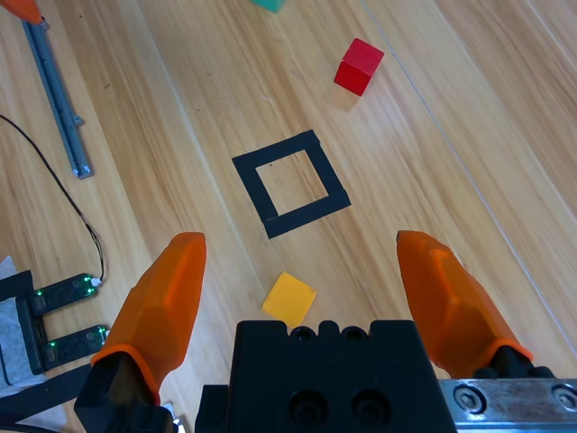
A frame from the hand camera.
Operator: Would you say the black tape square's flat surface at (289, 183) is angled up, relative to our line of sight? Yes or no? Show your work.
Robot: Normal (right, down, forward): x=0.12, y=-0.29, z=-0.95
Result: yes
